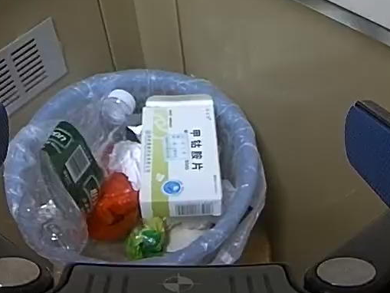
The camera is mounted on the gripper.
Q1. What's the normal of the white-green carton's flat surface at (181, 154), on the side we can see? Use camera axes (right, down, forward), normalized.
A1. (-0.07, -0.58, -0.81)

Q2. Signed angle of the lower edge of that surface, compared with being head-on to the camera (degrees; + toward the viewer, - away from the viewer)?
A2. 35

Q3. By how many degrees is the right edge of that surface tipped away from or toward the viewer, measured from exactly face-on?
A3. 6° toward

